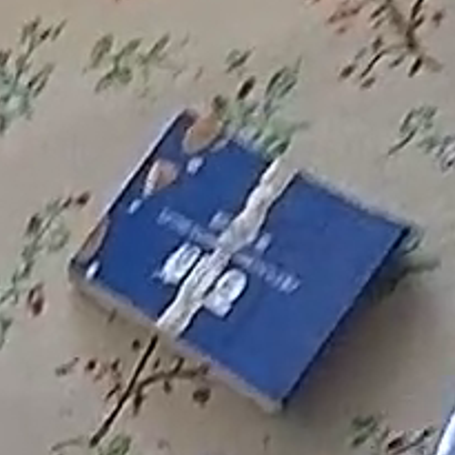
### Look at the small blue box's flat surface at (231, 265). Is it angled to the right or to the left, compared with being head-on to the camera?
Left

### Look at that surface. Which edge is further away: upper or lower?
Upper

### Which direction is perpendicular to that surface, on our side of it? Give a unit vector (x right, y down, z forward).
(-0.48, -0.52, -0.71)

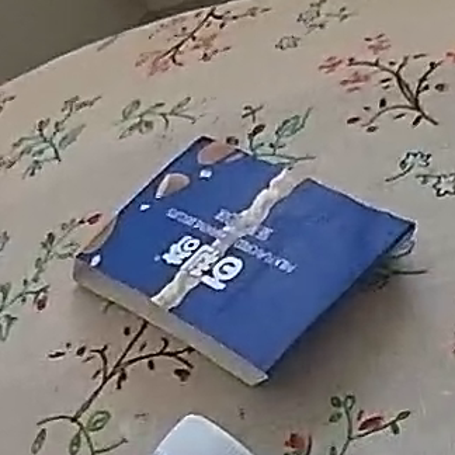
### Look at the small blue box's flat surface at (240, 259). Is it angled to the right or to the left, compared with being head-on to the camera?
Left

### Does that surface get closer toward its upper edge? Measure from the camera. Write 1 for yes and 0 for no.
0

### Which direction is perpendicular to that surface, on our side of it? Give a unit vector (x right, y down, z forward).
(-0.37, -0.67, -0.64)

